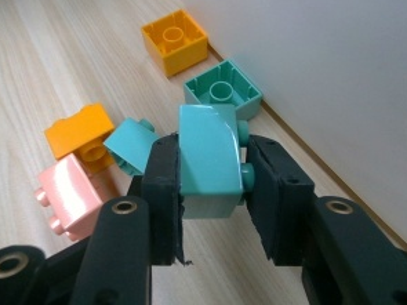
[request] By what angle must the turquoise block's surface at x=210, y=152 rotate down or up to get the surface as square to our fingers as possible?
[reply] Turn it down by 45 degrees
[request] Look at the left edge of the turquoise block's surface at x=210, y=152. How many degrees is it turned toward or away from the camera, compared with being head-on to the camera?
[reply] Toward the camera by 6 degrees
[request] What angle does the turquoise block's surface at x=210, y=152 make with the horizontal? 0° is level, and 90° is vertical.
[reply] 6 degrees
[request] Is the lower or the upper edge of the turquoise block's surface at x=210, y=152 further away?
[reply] The upper edge
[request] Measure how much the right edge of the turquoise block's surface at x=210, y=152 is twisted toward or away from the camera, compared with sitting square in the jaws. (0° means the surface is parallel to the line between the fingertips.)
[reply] Away from the camera by 1 degree
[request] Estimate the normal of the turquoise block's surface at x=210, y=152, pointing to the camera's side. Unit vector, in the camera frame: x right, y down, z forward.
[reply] x=0.08, y=-0.41, z=-0.91
